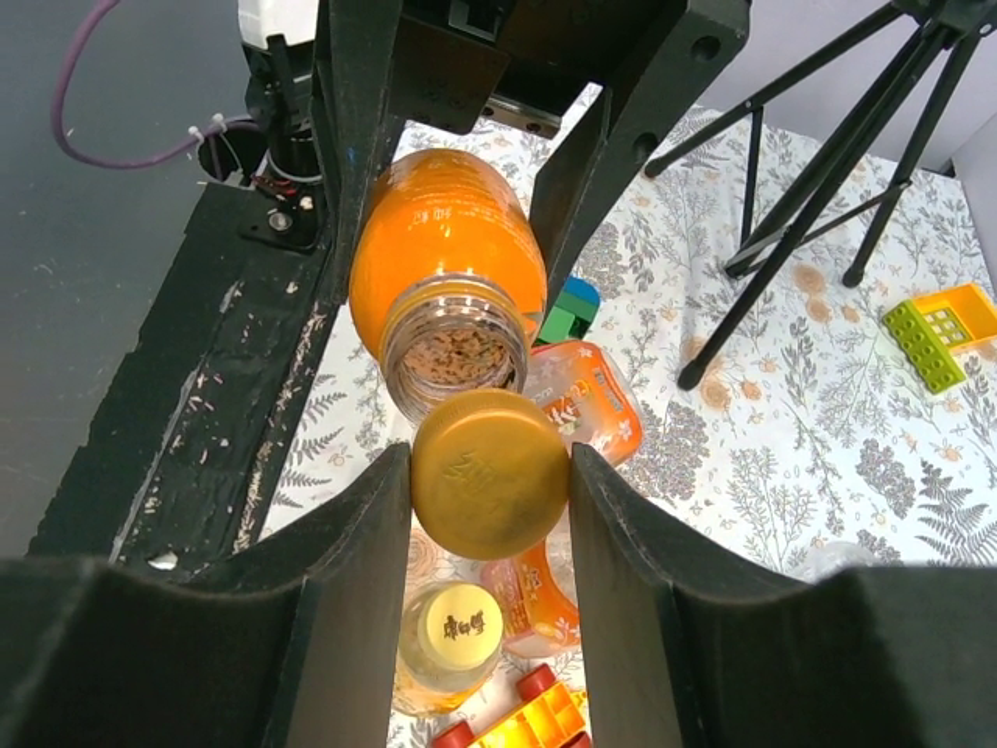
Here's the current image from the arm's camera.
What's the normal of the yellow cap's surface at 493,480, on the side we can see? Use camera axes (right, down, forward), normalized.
x=0.17, y=0.22, z=-0.96

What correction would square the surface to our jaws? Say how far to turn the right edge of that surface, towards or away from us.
turn it towards us by 10°

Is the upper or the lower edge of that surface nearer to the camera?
the upper edge

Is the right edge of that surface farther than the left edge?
yes

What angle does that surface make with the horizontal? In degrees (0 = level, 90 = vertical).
40°

